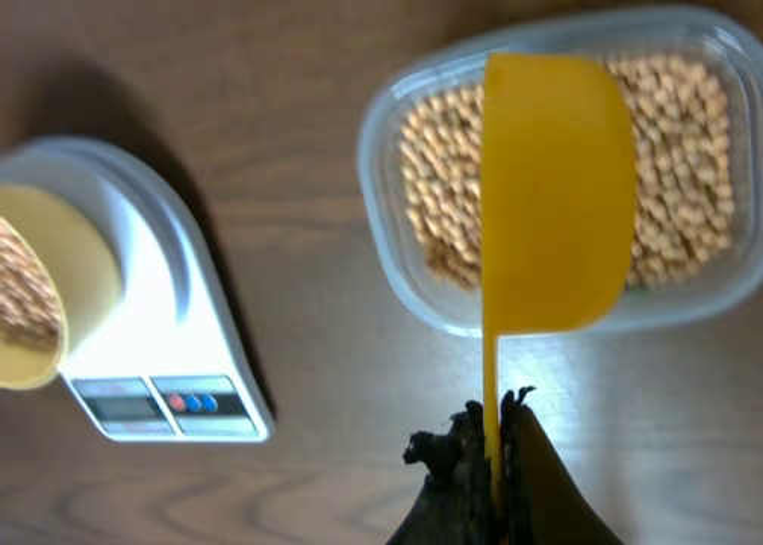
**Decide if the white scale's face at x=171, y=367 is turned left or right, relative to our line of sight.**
Left

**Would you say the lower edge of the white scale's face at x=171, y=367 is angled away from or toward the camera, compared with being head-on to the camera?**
Away

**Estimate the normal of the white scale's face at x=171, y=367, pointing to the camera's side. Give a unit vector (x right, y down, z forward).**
(-0.35, 0.45, -0.82)

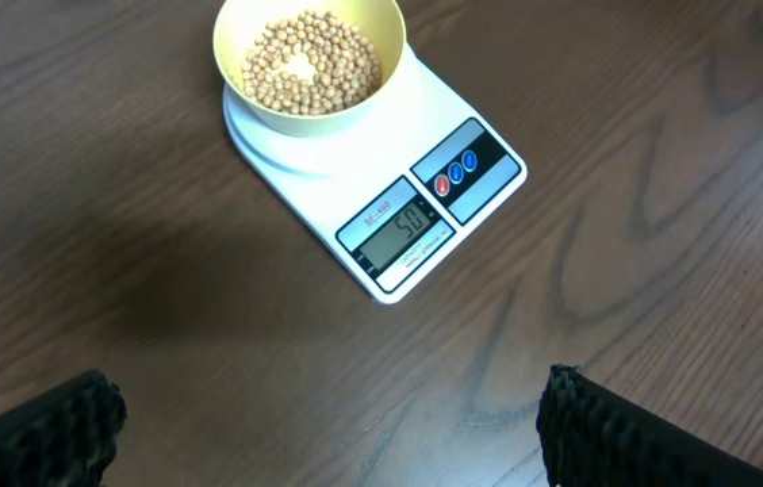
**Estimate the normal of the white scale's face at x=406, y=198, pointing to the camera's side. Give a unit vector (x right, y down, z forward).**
(0.20, -0.22, -0.95)

